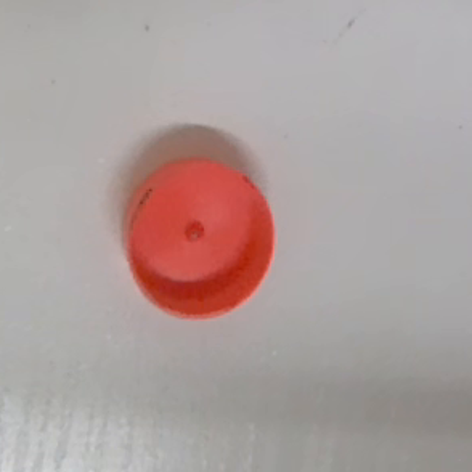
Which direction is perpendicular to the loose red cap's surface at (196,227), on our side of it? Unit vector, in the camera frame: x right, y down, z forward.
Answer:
(0.27, 0.26, -0.93)
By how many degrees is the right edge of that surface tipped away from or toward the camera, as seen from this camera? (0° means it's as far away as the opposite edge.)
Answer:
Away by 14 degrees.
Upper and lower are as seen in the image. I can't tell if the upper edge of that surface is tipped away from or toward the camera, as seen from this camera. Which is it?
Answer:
Toward.
